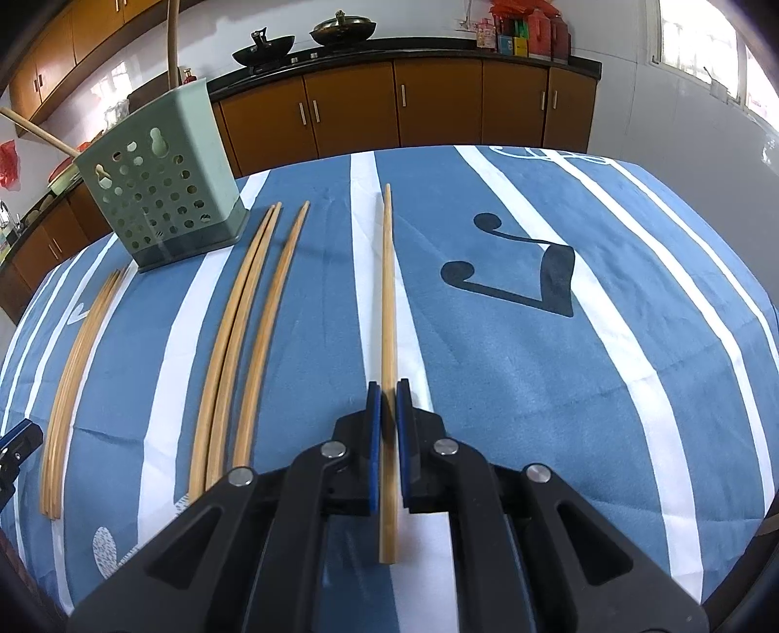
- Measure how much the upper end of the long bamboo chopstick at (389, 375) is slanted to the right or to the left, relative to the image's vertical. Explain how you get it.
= Ends: upper (387, 183); lower (390, 564)
Result: 0°
